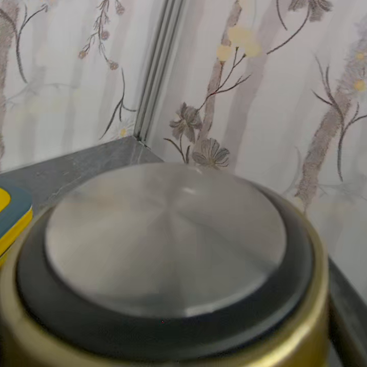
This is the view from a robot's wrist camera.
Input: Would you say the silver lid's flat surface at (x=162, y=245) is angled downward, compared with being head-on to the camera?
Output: nope
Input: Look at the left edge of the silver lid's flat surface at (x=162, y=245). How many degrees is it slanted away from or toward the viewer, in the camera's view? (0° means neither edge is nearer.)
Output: 0 degrees
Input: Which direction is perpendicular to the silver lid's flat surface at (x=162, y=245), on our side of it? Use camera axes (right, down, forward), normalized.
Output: [0.03, -0.80, -0.60]
